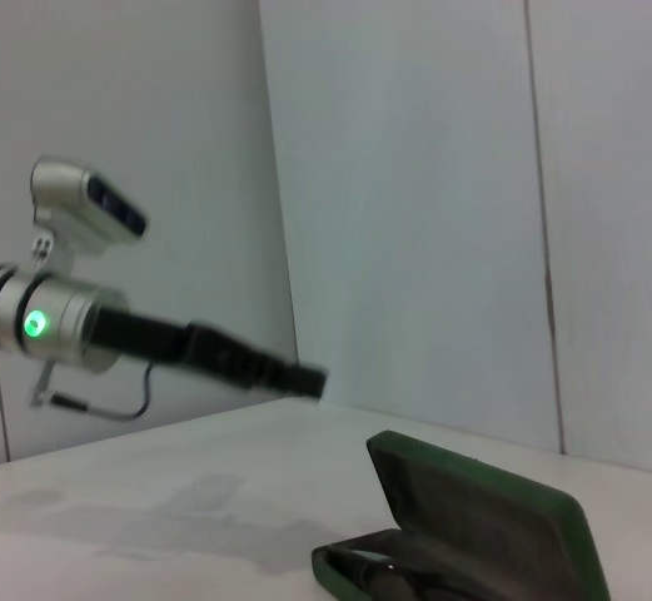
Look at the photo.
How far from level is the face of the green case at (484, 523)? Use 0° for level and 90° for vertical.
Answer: 76 deg
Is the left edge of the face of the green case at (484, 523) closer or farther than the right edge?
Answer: farther
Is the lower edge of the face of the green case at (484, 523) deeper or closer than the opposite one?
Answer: deeper
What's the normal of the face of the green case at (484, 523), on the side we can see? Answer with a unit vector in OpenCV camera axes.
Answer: [-0.77, 0.36, -0.52]
